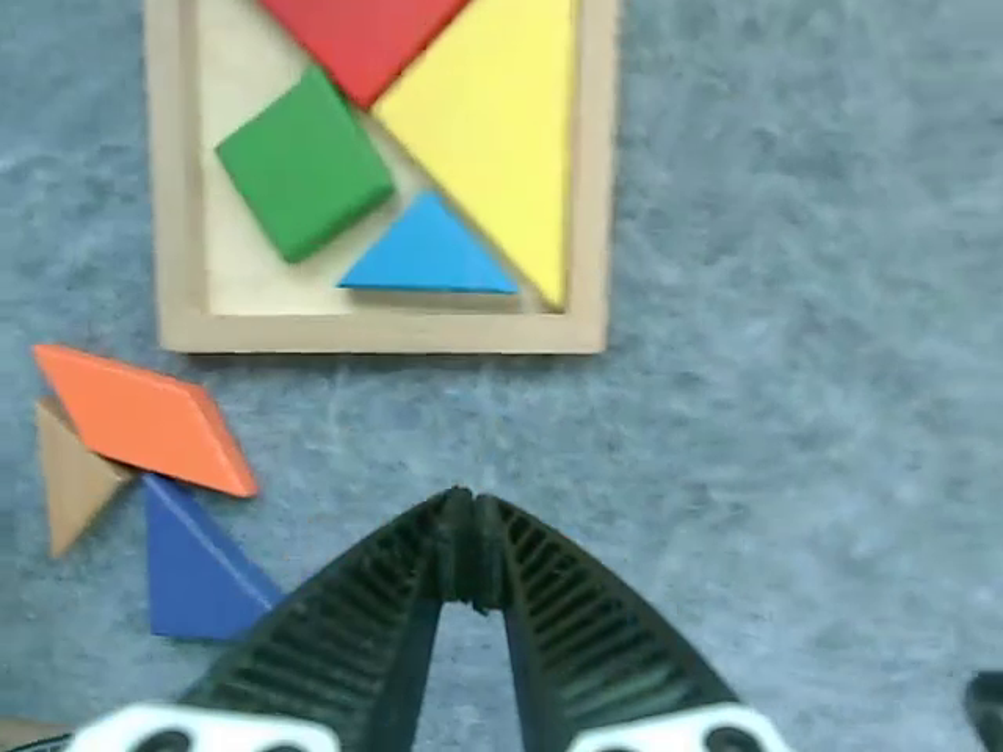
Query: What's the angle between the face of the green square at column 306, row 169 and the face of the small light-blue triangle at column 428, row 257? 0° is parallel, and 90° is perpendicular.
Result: 1°.
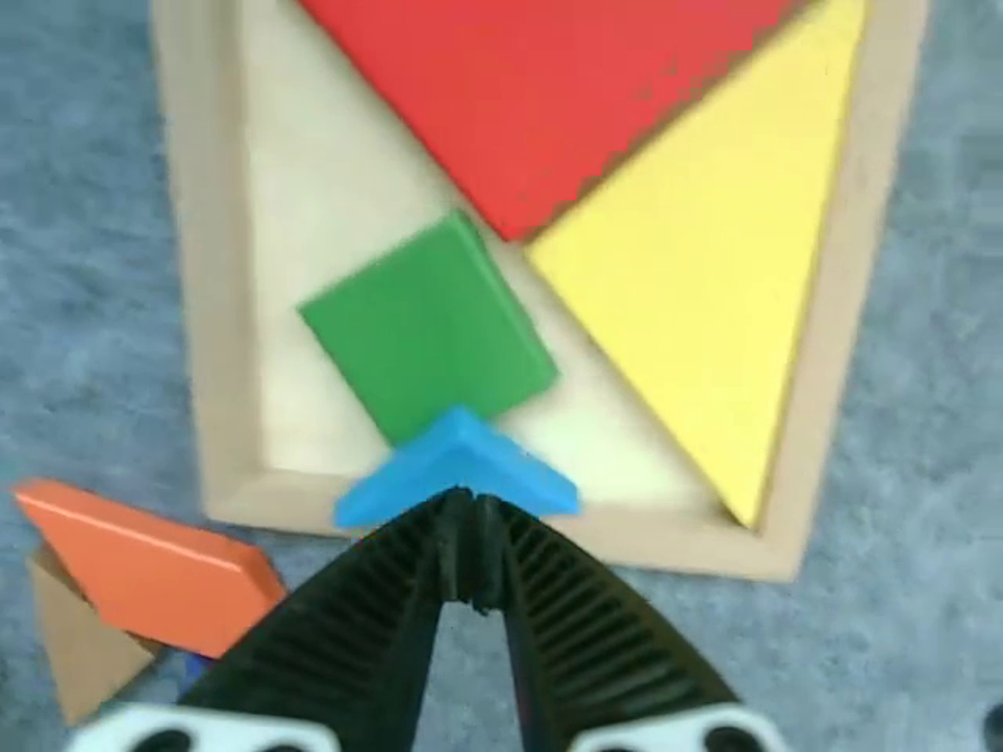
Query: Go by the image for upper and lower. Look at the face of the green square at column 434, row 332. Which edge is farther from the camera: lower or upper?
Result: Lower.
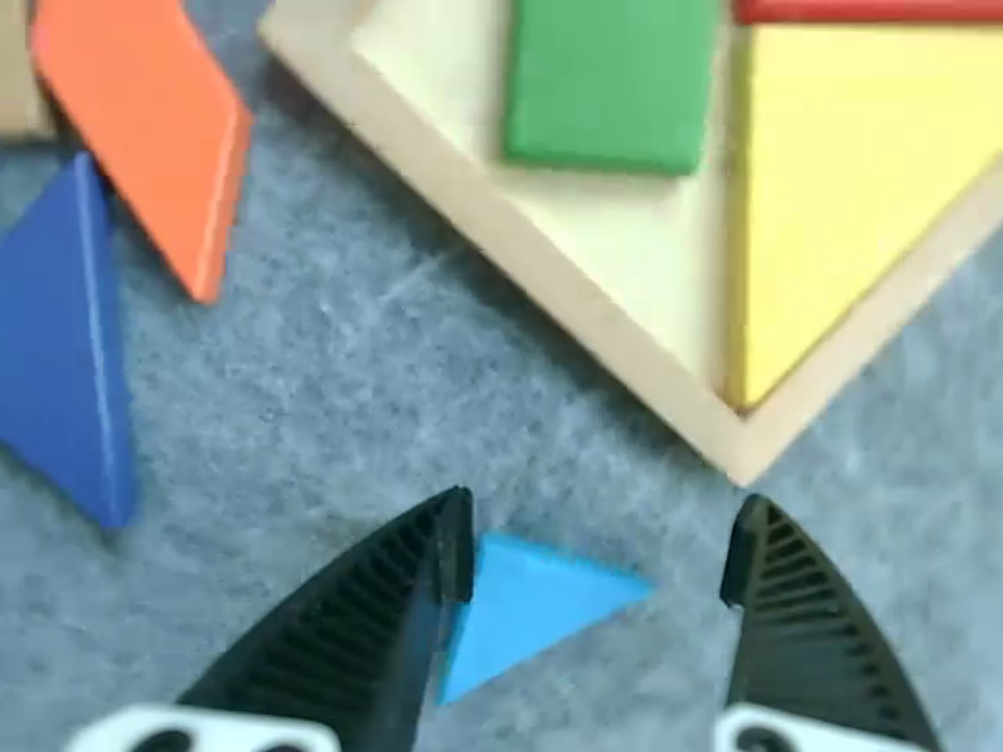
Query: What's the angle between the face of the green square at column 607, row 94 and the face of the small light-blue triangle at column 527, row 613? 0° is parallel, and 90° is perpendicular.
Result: 4°.
